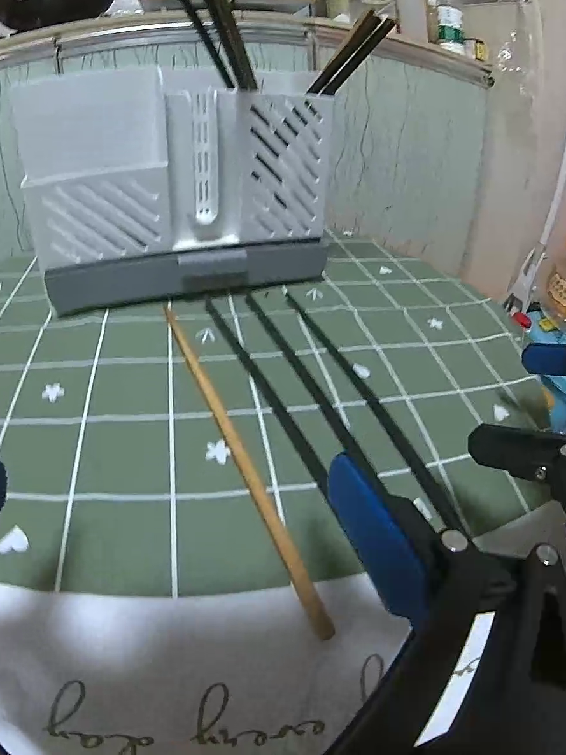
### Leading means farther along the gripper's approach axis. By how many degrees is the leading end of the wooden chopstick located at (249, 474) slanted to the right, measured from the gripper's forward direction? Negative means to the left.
-16

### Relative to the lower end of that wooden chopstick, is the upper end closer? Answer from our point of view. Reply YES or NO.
NO

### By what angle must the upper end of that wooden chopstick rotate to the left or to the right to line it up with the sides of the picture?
Turn it 26 degrees right

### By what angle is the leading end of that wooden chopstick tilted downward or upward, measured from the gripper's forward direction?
23 degrees up

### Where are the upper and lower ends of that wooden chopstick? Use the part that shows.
(165, 307) and (329, 639)

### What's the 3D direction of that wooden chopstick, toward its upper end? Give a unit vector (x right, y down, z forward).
[-0.47, -0.65, 0.60]

